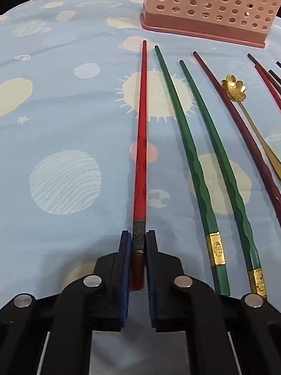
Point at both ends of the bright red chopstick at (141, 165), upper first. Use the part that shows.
(144, 40) and (137, 290)
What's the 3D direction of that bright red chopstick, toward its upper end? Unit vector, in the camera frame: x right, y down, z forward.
[0.03, -0.90, 0.44]
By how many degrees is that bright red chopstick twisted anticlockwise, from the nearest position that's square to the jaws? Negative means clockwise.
-3
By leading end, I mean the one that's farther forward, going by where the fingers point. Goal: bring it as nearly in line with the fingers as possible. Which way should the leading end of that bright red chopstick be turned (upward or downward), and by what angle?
turn it downward by 46 deg
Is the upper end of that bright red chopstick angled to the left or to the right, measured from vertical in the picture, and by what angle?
to the right by 2 deg
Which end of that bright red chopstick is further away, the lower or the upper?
the upper end
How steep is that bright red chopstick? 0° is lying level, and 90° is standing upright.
1 deg
